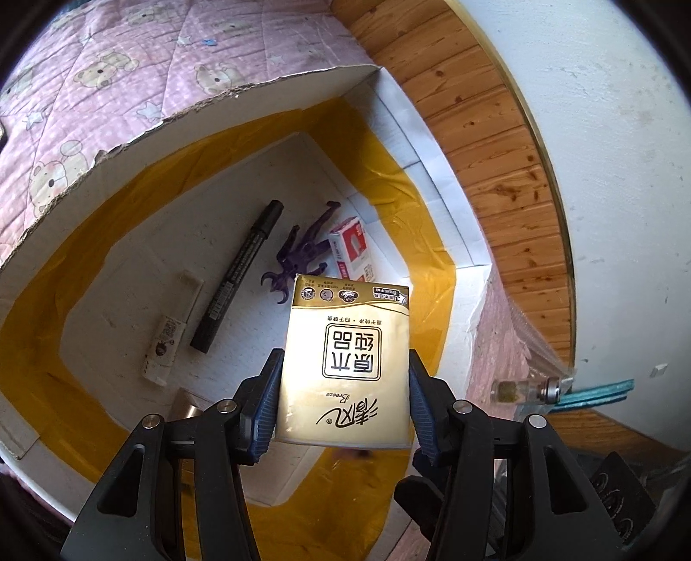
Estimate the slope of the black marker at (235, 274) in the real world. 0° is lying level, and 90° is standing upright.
1 deg
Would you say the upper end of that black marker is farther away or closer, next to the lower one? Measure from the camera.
Farther away
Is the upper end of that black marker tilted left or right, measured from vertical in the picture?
Right
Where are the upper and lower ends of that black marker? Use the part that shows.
(279, 201) and (198, 350)
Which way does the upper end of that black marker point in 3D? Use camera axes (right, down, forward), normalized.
(0.32, -0.84, 0.44)
